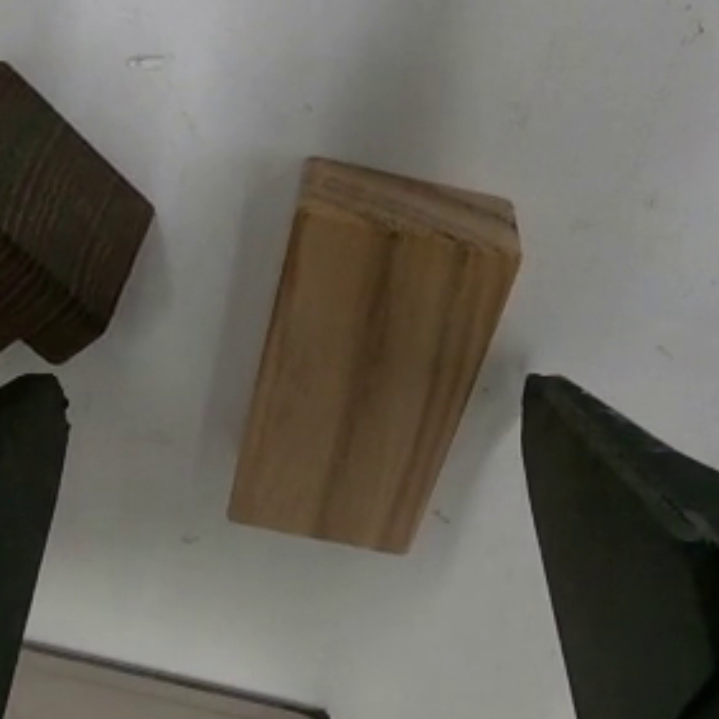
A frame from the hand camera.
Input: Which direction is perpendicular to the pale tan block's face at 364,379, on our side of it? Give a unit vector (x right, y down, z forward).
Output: x=-0.02, y=0.61, z=-0.79
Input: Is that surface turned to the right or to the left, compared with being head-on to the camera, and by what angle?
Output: Left by 2 degrees.
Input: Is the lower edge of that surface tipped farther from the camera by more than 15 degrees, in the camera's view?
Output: Yep.
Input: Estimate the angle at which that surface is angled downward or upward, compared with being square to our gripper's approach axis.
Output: Up by 17 degrees.
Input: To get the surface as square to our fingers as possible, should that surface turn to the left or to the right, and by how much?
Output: Turn it right by 3 degrees.
